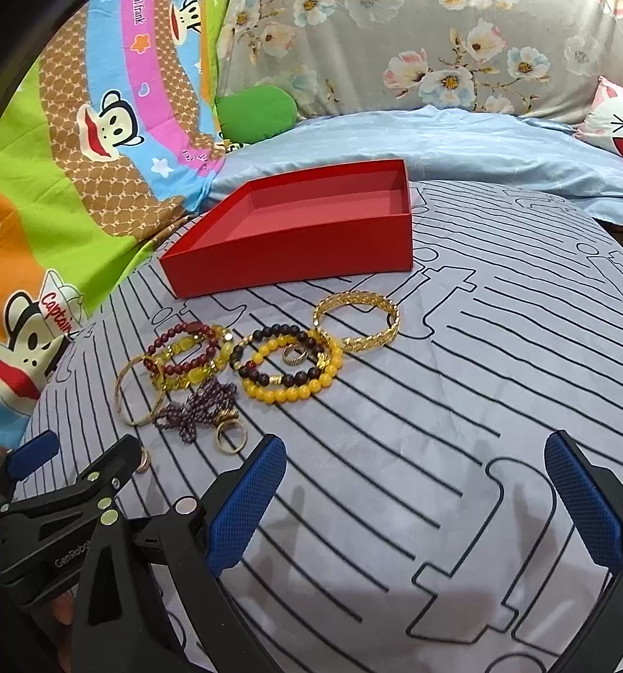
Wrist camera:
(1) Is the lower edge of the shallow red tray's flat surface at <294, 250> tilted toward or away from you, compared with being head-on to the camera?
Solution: away from me
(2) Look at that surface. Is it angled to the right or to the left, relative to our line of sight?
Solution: to the left
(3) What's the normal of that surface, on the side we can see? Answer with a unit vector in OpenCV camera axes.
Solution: [-0.17, 0.71, -0.69]
